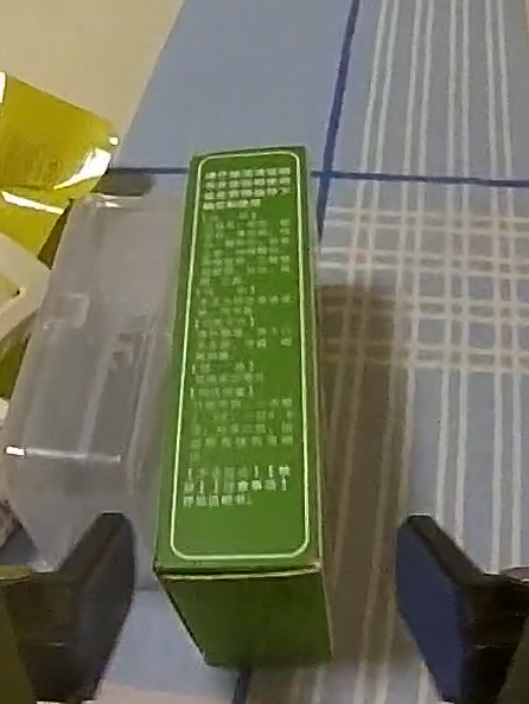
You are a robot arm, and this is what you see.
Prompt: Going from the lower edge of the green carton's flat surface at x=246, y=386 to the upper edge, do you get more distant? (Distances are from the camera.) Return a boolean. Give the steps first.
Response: Normal (right, down, forward): [-0.09, -0.59, -0.80]
Result: True

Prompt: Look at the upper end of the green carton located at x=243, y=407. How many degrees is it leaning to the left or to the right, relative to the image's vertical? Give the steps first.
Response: Ends: upper x=253, y=147; lower x=234, y=666
Result: 2 deg right.

